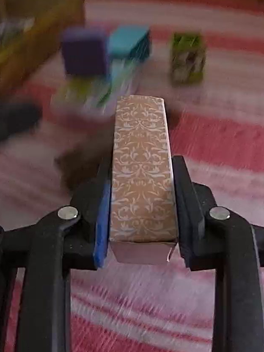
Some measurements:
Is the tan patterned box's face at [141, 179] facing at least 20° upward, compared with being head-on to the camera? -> yep
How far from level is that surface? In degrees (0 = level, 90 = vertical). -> 4°
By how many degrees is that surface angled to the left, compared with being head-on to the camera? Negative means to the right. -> 2
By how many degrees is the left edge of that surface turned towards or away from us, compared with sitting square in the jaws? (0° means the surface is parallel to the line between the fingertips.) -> away from us by 2°
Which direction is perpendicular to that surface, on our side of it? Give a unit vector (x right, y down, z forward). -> [-0.06, -0.52, -0.85]
